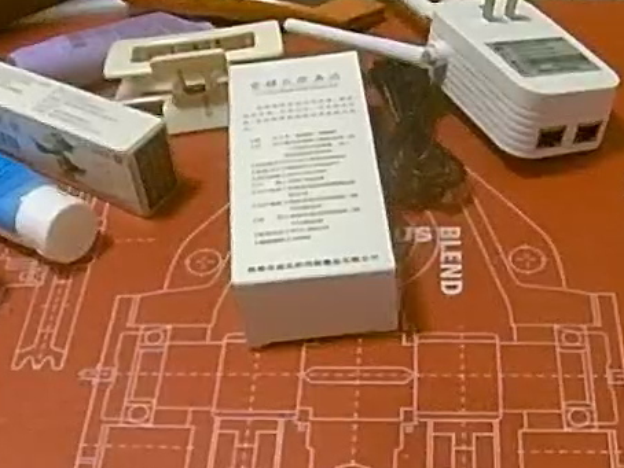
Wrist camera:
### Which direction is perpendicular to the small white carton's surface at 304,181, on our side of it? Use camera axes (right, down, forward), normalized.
(-0.09, -0.71, -0.70)

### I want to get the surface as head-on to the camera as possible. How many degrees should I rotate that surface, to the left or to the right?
turn it 8 deg to the right

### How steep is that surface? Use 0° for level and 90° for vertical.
1 deg

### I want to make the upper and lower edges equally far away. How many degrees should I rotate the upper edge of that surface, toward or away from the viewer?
turn it 49 deg toward the viewer

